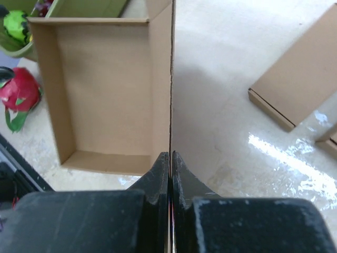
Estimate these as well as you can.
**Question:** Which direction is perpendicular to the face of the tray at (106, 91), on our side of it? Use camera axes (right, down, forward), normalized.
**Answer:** x=-0.18, y=0.38, z=-0.91

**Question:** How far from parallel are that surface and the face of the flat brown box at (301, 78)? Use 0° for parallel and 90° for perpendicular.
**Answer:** 33 degrees

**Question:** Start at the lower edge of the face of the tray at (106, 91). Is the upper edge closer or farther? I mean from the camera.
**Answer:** Closer

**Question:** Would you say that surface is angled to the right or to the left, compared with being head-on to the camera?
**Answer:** To the left

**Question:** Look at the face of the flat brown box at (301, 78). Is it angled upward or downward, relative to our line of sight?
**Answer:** Upward

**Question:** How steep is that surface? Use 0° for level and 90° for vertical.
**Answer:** 0 degrees

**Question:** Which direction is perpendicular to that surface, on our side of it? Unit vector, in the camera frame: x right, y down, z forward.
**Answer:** x=-0.40, y=-0.13, z=-0.91

